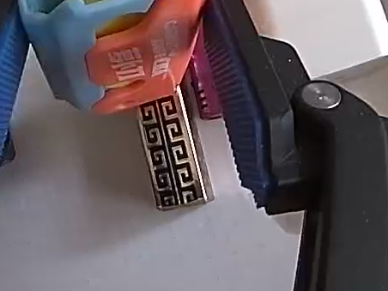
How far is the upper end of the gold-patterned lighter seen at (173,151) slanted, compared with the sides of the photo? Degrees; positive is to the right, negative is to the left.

-15

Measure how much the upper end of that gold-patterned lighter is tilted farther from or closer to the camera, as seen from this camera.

2 degrees closer to the camera.

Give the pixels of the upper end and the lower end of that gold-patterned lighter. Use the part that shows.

(158,92) and (188,208)

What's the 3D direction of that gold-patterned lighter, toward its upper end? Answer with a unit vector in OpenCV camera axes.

(-0.26, -0.97, -0.03)

